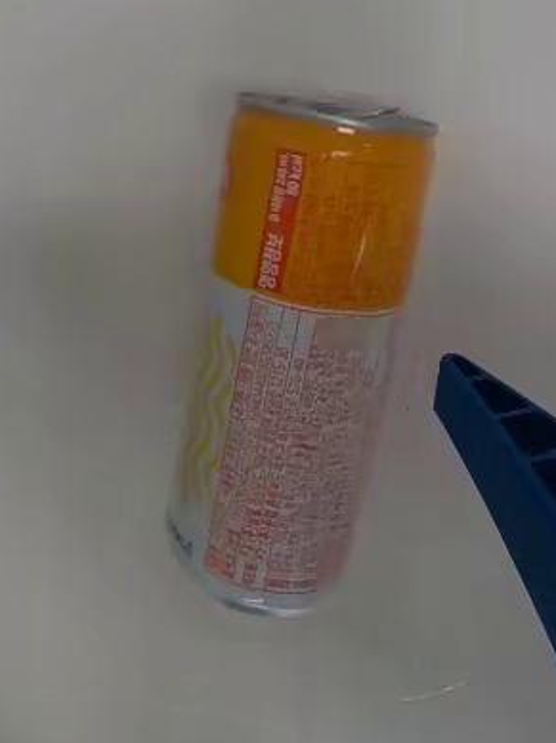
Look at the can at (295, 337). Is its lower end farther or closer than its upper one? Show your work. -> Ends: lower (240, 609); upper (344, 94)
Axis, upper to lower (right, down, forward): (-0.20, 0.90, 0.39)
Result: farther
